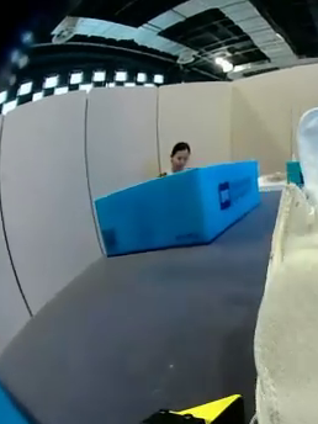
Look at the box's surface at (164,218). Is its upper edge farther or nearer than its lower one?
nearer

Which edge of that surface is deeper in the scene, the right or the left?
left

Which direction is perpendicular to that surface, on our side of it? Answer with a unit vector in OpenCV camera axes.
x=-0.57, y=0.25, z=-0.78

